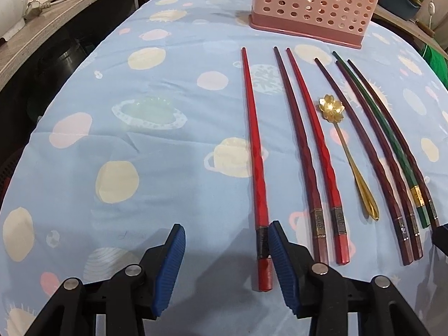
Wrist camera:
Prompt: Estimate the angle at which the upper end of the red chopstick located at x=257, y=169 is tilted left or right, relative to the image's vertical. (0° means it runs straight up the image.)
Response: Left by 5°.

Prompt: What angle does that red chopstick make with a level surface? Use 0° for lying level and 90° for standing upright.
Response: 0°.

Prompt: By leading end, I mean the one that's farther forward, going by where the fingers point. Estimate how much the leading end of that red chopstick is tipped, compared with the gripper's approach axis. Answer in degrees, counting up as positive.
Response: 46

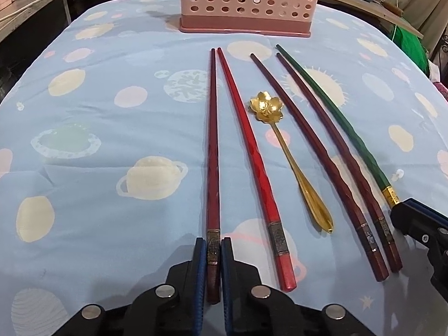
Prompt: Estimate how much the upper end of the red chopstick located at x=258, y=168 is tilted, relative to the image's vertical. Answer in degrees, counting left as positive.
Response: 16

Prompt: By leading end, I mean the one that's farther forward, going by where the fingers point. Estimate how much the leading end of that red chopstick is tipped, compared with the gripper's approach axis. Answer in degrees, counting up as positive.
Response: 44

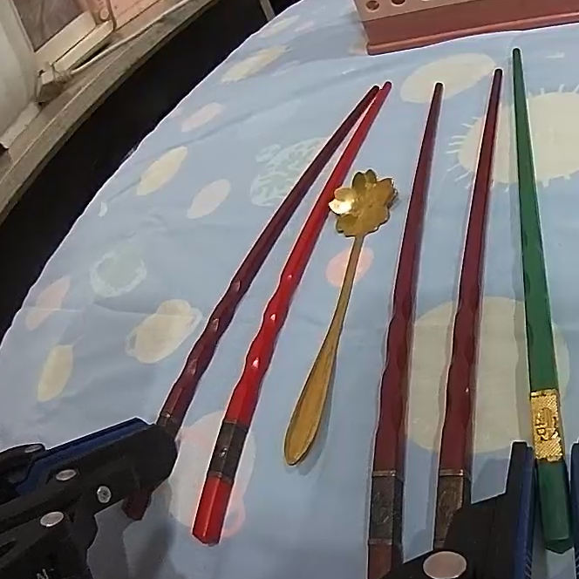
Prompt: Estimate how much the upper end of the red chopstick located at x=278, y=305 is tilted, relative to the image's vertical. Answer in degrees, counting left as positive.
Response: -22

